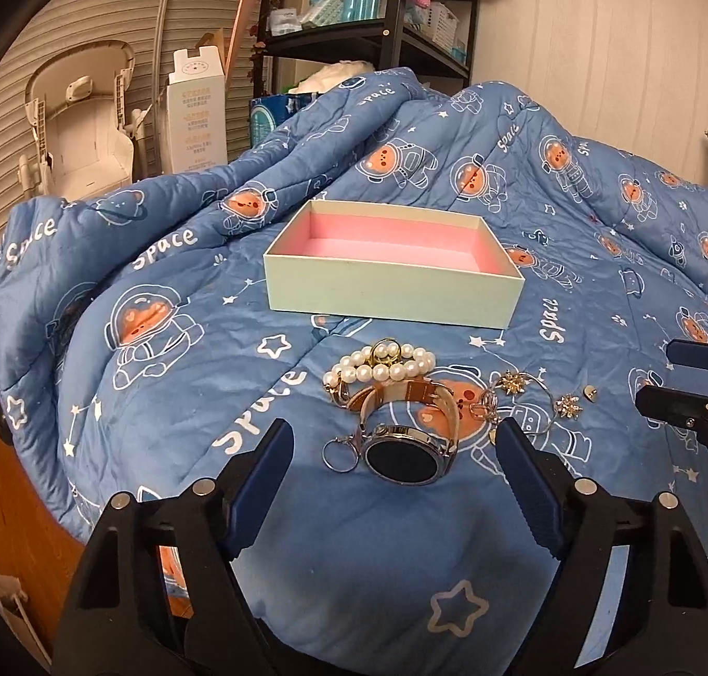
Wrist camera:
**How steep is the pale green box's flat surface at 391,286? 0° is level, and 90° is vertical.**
89°.

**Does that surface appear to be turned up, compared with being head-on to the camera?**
No.

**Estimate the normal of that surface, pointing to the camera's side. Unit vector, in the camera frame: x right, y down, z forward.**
[-0.10, 0.63, -0.77]

